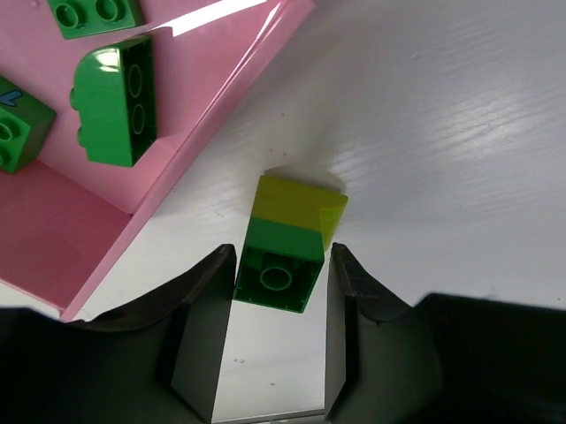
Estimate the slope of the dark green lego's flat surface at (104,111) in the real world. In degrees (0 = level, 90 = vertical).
1 degree
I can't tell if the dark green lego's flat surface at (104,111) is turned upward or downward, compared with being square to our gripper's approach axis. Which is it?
Upward
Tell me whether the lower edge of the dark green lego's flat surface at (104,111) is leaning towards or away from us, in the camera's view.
Away from us
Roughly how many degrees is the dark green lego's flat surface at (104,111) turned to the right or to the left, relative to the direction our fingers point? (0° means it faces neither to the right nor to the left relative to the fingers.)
2 degrees to the left
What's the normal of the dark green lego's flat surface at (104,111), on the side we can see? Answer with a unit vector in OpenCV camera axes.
[-0.05, 0.56, -0.83]
